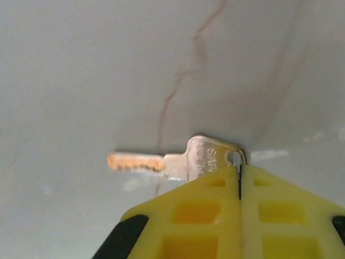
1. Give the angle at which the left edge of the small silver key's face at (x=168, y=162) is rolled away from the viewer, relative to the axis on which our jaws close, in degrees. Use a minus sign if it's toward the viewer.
7
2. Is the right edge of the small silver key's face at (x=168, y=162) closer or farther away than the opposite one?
closer
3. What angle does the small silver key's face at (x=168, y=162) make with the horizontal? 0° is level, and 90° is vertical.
4°
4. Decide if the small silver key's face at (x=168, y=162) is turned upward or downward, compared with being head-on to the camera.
down
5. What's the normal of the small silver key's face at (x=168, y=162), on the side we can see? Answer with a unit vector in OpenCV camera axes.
(-0.31, 0.51, -0.80)
